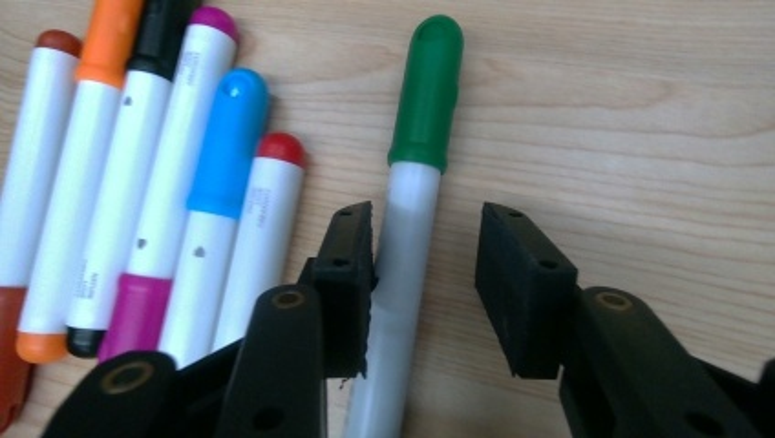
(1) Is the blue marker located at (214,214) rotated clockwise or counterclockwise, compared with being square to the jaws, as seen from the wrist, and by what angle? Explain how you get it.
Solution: Ends: upper (246,69); lower (181,367)
Axis, lower to upper (right, down, forward): x=0.15, y=-0.98, z=0.14
Fingers: x=-0.01, y=-0.31, z=0.95
Result: CW by 10 degrees
